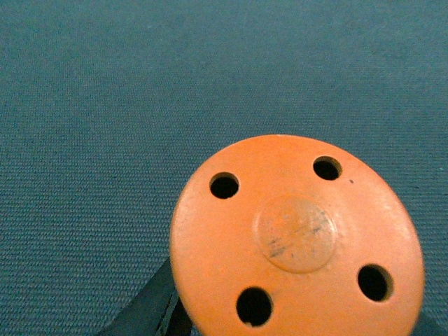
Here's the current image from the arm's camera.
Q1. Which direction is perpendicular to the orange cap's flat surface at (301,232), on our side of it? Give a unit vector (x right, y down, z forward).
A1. [-0.01, -0.30, -0.95]

